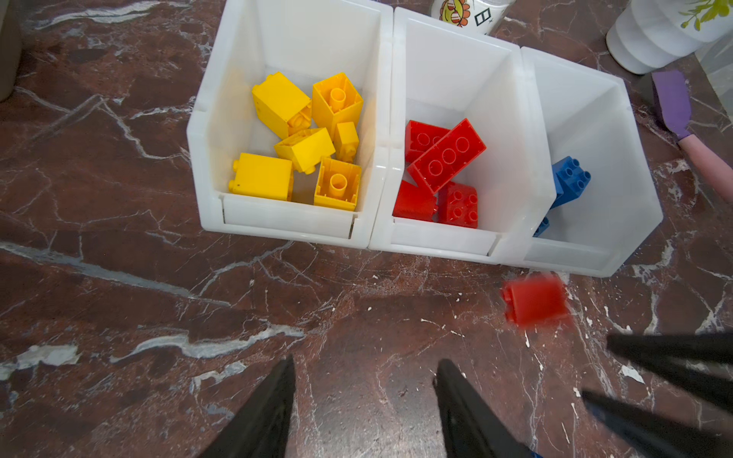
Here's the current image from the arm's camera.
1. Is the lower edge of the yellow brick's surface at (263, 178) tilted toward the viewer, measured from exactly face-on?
yes
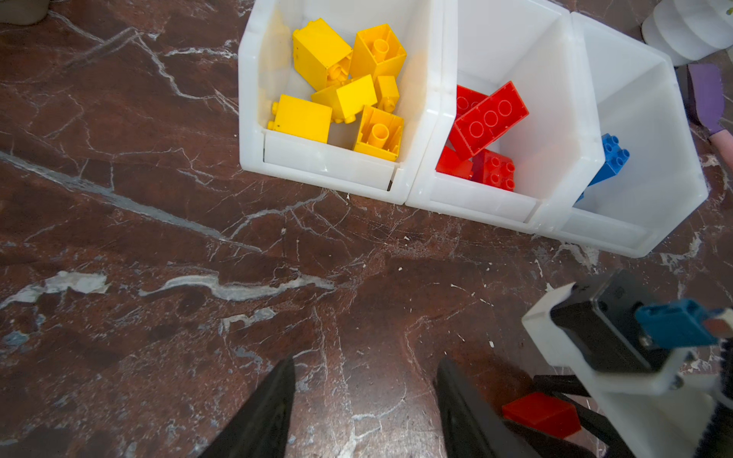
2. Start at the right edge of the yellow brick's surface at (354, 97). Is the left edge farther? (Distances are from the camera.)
no
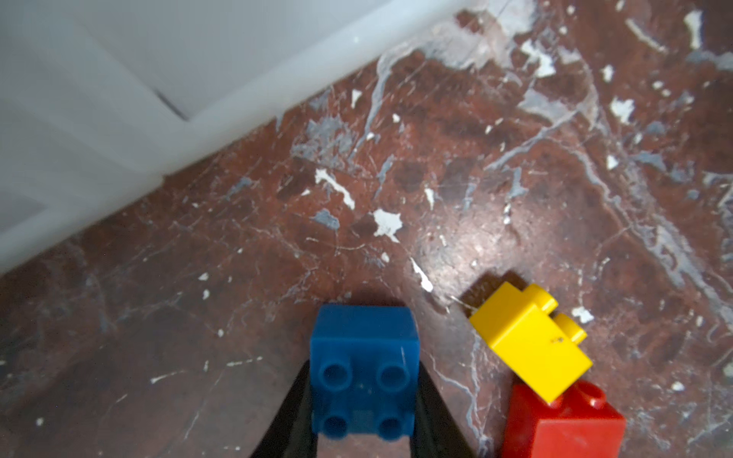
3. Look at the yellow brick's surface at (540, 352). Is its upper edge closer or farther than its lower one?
closer
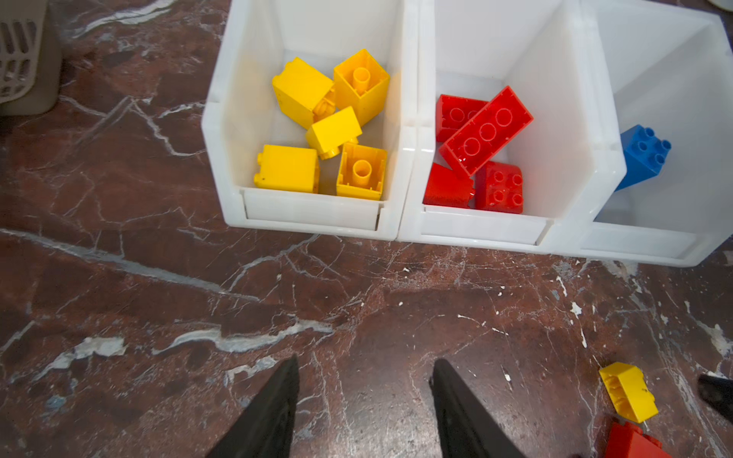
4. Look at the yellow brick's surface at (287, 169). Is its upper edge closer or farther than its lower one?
farther
